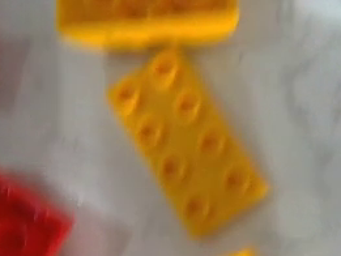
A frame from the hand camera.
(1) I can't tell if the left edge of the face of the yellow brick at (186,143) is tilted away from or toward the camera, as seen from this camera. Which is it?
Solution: Away from the camera
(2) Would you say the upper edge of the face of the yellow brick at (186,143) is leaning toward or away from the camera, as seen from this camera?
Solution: Away from the camera
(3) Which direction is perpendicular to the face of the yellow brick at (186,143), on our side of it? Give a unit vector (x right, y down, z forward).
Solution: (-0.30, -0.21, -0.93)
